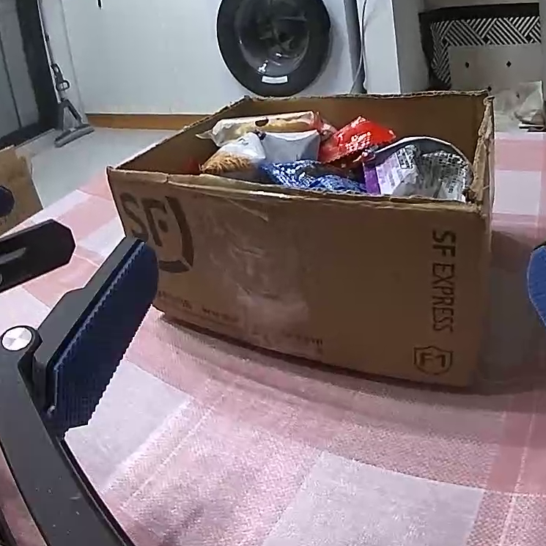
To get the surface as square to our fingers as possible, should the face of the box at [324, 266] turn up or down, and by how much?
turn it 7° up
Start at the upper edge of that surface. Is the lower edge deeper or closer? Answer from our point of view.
deeper
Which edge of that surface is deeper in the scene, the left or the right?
left
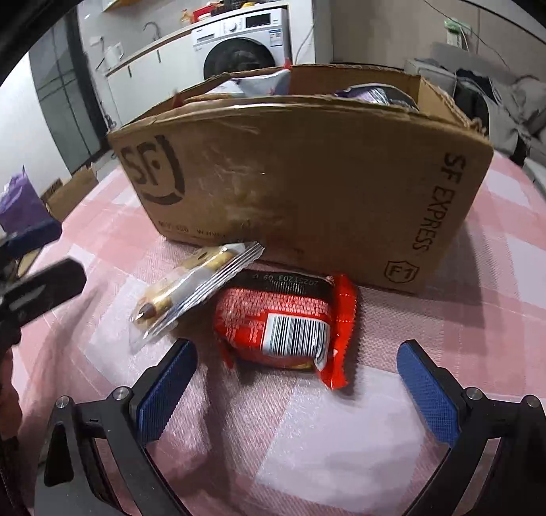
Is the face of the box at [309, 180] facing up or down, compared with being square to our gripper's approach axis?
down
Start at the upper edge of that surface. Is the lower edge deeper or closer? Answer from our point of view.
deeper
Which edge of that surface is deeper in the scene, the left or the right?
left
